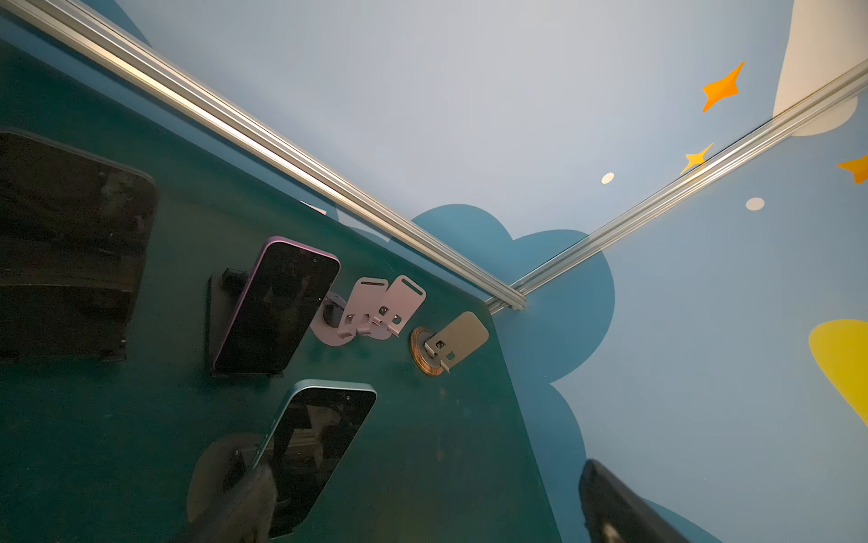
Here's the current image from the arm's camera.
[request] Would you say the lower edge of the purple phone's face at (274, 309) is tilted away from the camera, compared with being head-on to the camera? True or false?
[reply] True
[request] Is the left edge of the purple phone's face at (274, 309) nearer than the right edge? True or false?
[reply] True
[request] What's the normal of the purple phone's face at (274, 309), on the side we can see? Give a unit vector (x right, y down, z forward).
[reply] x=0.50, y=0.55, z=-0.67
